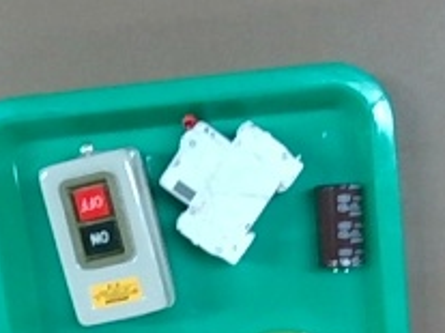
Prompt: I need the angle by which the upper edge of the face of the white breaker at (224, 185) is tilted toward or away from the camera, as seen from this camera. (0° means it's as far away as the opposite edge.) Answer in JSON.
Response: {"direction": "none", "degrees": 0}

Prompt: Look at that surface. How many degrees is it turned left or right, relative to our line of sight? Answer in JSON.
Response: {"direction": "left", "degrees": 4}

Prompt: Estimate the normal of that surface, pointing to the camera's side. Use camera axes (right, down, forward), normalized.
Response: x=-0.07, y=-0.03, z=-1.00

